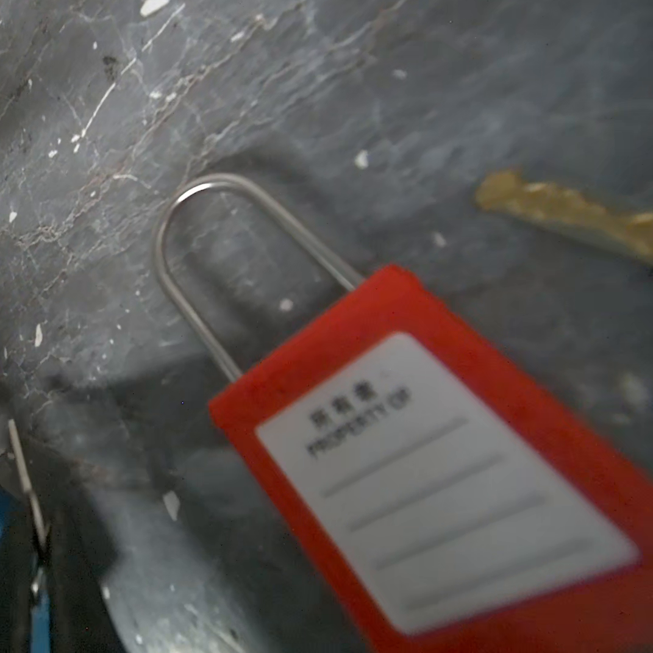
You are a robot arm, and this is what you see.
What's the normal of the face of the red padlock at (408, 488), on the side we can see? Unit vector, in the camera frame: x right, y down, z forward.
(-0.15, -0.05, -0.99)
